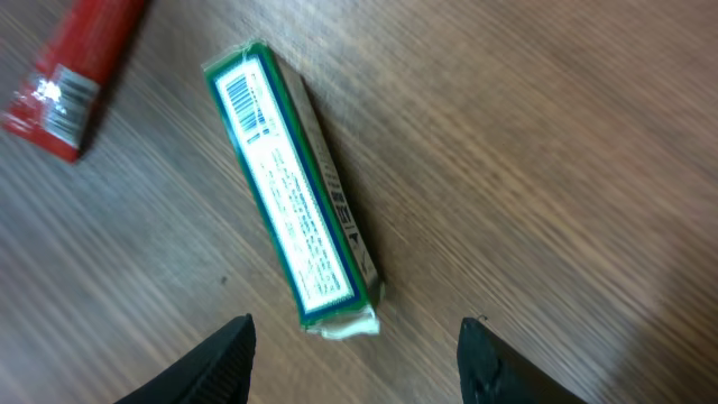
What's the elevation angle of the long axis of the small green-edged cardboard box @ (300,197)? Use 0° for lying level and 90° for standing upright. 1°.
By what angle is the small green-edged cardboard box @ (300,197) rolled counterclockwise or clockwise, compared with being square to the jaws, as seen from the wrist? 25° counterclockwise.
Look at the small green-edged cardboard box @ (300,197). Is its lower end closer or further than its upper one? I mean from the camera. Closer.
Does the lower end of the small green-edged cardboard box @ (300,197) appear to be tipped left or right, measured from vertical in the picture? Right.
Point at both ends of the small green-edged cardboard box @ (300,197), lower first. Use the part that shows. (357,341) and (240,46)
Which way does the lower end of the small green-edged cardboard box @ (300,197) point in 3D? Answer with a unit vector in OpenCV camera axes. [0.38, 0.92, -0.07]
